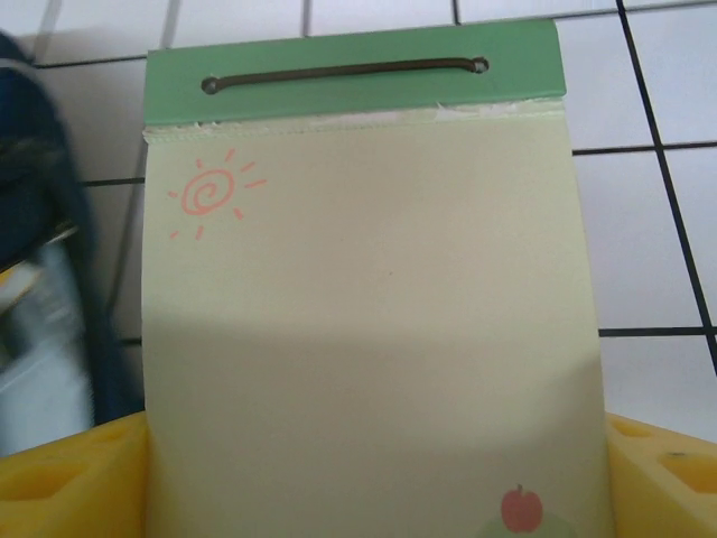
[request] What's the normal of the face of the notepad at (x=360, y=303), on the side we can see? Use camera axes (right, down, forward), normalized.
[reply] (-0.07, -0.21, -0.97)
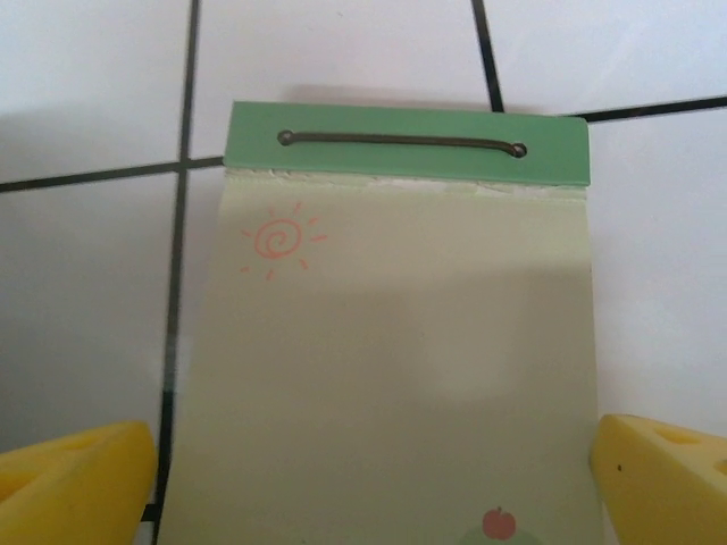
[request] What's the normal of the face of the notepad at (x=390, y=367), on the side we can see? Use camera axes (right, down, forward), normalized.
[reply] (-0.04, -0.32, -0.95)
